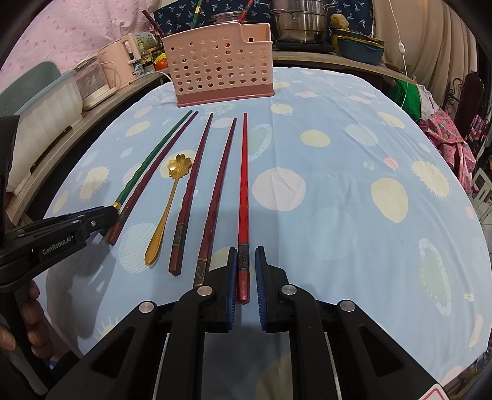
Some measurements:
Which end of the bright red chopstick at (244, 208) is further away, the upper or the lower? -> Upper
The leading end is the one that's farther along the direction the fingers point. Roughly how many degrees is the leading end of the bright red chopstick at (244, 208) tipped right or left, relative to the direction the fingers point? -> 0 degrees
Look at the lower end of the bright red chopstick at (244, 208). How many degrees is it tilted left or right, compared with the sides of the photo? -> Left by 1 degree
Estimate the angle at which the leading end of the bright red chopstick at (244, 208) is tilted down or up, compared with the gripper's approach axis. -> Up by 37 degrees
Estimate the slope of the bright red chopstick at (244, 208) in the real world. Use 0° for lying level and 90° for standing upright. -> 1 degree
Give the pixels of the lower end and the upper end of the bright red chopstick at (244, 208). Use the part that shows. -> (243, 304) and (245, 113)
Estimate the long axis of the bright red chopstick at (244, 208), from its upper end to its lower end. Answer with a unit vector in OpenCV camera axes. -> (0.00, 0.76, -0.65)
